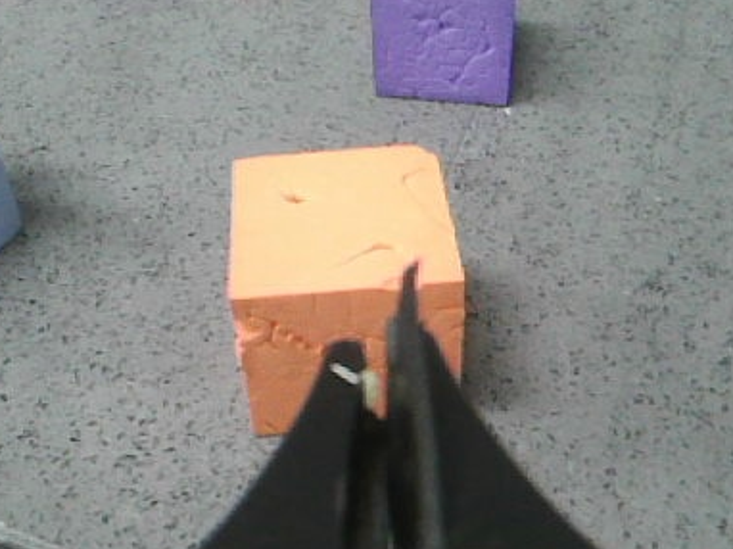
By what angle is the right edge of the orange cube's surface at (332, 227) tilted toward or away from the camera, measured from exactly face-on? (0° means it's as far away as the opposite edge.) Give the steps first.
Normal (right, down, forward): x=-0.02, y=-0.70, z=-0.72
Result: toward by 3 degrees
